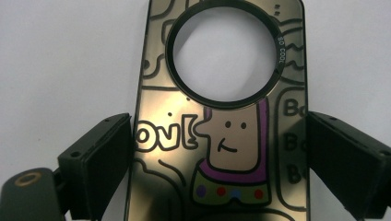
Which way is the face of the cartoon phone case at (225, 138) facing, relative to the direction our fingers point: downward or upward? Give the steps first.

Normal (right, down, forward): x=-0.01, y=-0.16, z=-0.99
Fingers: x=0.00, y=-0.30, z=0.95
Result: Up

